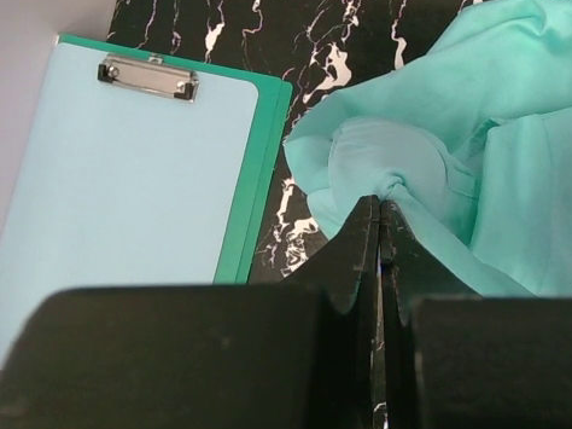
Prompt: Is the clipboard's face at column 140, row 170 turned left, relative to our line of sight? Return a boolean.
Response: True

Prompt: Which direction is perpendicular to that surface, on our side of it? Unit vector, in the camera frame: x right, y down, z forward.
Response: x=-0.33, y=0.06, z=-0.94

